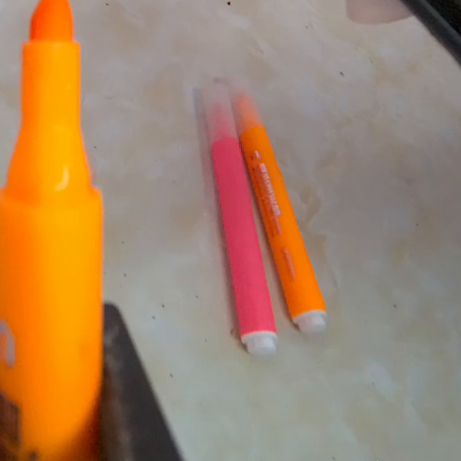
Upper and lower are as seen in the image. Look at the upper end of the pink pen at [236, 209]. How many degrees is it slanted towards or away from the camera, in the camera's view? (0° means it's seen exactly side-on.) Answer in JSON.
{"direction": "away", "degrees": 30}
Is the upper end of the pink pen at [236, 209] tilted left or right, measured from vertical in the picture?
left
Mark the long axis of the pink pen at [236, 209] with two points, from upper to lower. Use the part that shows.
[214, 82] and [262, 355]
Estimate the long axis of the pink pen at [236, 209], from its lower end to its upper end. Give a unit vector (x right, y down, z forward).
[-0.11, -0.88, 0.45]
